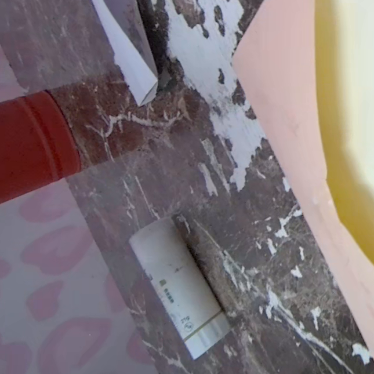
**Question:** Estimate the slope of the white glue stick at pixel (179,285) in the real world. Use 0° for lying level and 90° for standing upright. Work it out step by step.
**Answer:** Ends: upper (146,226); lower (213,345)
Axis, lower to upper (right, down, forward): x=-0.48, y=-0.85, z=0.22
Up: x=-0.87, y=0.42, z=-0.25
Result: 0 deg.

